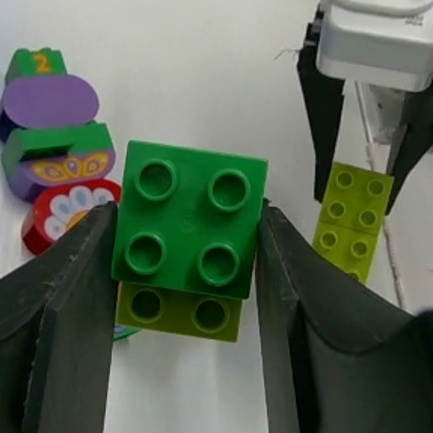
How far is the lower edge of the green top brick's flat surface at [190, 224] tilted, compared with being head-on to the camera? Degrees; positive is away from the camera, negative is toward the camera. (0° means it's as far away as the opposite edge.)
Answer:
1
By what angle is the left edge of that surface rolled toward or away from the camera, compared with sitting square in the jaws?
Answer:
Away by 2 degrees.
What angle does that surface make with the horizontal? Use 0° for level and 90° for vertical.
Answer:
37 degrees.
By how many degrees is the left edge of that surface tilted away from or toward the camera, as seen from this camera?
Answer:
Away by 4 degrees.
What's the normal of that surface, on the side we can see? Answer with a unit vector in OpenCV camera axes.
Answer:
[-0.03, 0.01, -1.00]
